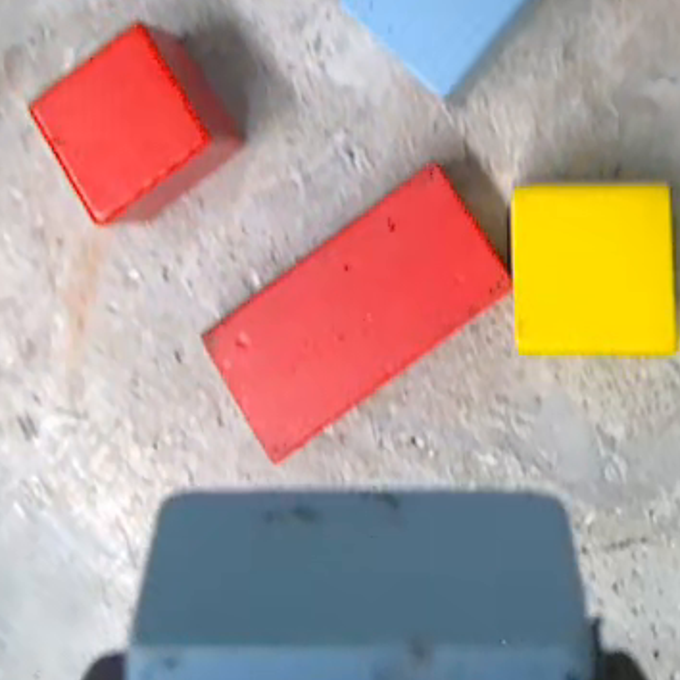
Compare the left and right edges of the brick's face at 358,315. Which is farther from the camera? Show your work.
Normal (right, down, forward): (-0.15, 0.13, -0.98)
Result: The left edge
